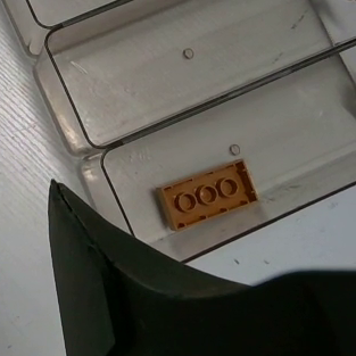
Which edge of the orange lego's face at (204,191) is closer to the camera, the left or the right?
left
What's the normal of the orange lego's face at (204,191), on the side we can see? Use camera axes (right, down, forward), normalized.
(0.40, -0.15, -0.90)
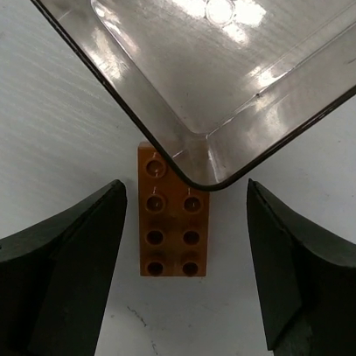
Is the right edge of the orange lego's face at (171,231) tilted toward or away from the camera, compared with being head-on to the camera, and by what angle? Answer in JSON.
{"direction": "toward", "degrees": 2}
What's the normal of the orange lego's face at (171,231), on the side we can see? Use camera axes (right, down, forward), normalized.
(-0.01, 0.34, -0.94)
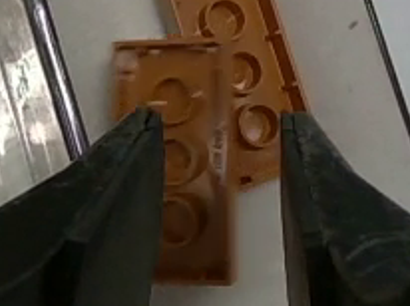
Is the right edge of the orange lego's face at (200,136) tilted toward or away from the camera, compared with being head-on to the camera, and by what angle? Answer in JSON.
{"direction": "none", "degrees": 0}
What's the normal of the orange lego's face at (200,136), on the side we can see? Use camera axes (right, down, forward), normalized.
(0.00, -0.26, -0.97)
